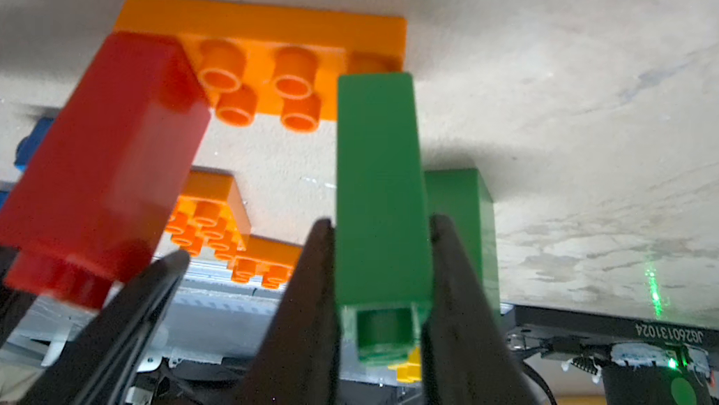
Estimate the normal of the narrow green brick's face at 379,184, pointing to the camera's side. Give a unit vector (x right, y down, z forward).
x=-0.01, y=-0.27, z=-0.96
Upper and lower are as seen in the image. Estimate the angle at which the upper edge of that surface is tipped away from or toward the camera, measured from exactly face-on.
Away from the camera by 17 degrees
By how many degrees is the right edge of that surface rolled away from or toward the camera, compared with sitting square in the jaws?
Away from the camera by 1 degree
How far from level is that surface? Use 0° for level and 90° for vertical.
87 degrees
